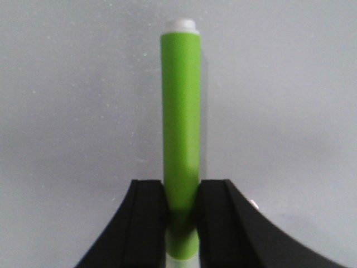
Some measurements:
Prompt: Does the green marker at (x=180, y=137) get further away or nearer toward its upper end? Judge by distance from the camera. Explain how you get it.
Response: Ends: upper (x=181, y=19); lower (x=180, y=259)
Axis, lower to upper (right, down, forward): x=0.00, y=-0.96, z=-0.28
Result: Nearer.

